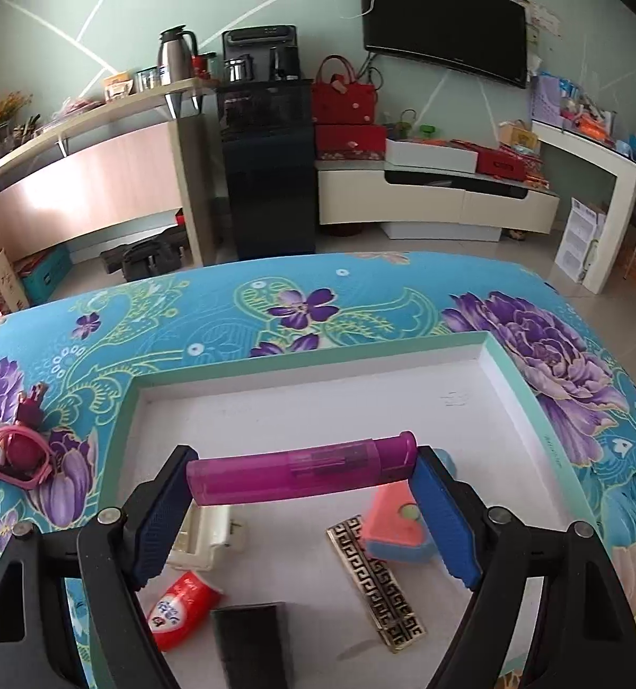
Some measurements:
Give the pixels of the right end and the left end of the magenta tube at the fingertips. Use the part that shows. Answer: (417,451) and (188,488)
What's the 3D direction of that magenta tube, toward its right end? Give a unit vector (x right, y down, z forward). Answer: [0.98, -0.13, 0.14]
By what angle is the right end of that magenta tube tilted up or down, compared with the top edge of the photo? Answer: Up by 9 degrees.
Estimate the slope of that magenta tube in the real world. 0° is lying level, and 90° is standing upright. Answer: 1 degree.
